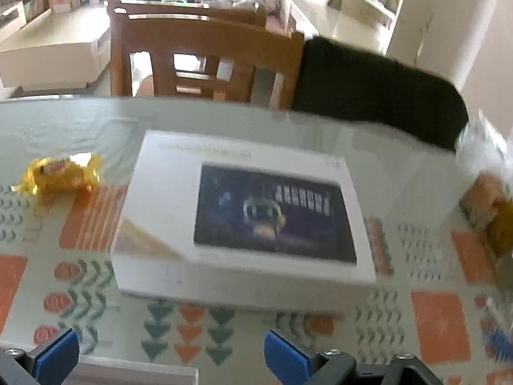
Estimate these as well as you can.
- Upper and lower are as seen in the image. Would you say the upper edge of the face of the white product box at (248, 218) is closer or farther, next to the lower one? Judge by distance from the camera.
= Farther
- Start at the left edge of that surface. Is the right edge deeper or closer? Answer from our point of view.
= Deeper
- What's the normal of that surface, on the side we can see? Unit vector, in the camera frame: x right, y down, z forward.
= [0.21, -0.69, -0.70]
